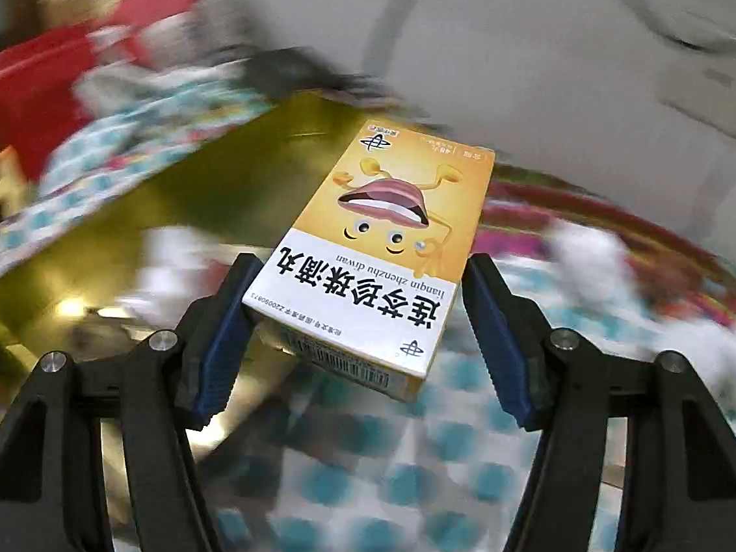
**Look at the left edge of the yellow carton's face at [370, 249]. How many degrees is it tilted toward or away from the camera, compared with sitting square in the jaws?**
Toward by 4 deg.

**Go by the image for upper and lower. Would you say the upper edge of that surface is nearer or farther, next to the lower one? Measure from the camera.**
Farther.

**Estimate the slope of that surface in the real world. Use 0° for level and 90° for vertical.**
10 deg.

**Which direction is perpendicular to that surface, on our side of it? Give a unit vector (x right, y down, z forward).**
x=0.09, y=-0.48, z=-0.87

